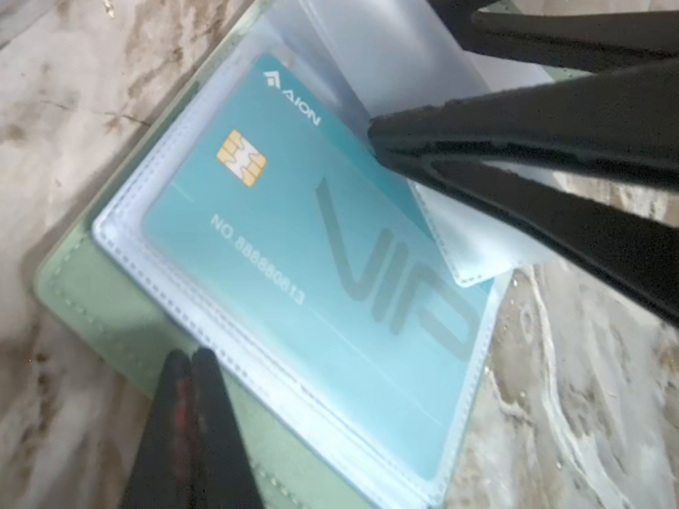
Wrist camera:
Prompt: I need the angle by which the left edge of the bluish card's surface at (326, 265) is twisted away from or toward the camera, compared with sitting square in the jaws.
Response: 19 degrees toward.

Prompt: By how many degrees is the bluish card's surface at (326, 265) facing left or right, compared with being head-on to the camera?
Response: 36 degrees right.

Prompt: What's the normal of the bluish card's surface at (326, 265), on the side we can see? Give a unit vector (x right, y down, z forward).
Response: [0.60, -0.03, -0.80]

